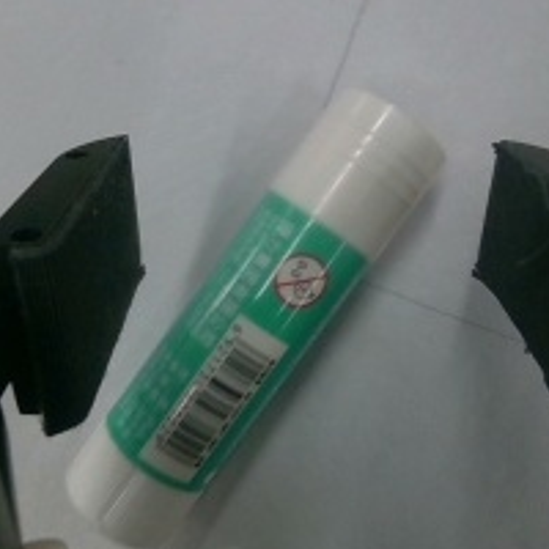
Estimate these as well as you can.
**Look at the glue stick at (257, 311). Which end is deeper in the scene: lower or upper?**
lower

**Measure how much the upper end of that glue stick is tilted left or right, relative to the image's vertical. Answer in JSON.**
{"direction": "right", "degrees": 36}

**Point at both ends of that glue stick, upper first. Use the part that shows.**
(400, 110) and (99, 530)

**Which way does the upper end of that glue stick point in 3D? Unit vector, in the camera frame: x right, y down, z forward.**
[0.58, -0.81, -0.08]

